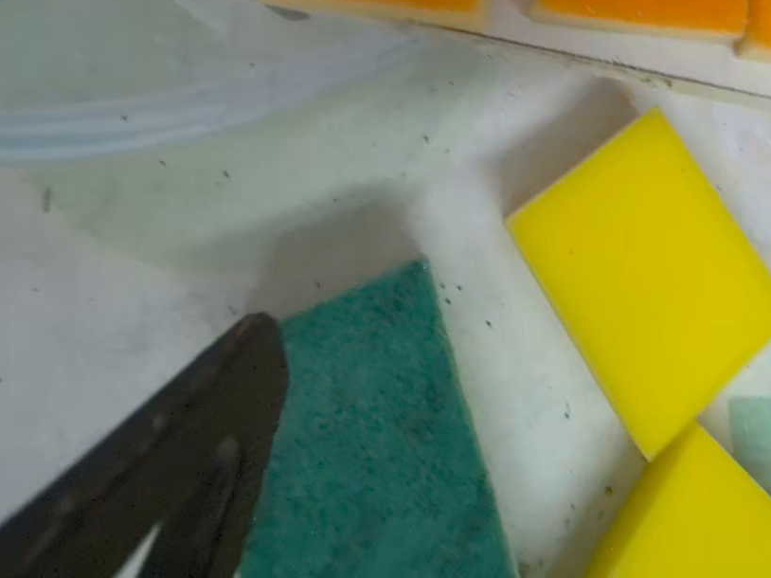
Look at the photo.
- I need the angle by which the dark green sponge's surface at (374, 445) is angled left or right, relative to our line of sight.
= 7 deg left
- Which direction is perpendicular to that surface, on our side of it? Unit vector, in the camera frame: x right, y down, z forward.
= [-0.12, 0.03, -0.99]
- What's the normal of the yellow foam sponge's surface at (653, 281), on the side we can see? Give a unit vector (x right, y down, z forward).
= [-0.16, 0.08, -0.98]
